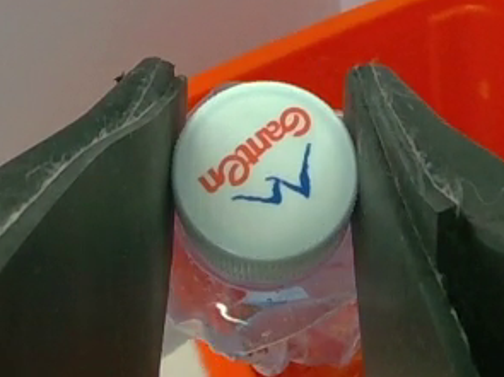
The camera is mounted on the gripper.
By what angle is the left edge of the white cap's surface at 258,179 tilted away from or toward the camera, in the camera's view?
9° away
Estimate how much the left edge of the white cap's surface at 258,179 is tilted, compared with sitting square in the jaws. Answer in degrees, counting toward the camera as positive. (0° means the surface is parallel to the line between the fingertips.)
-7
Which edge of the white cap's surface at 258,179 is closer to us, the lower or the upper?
lower
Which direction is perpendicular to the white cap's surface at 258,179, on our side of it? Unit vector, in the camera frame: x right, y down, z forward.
[-0.15, -0.21, -0.97]
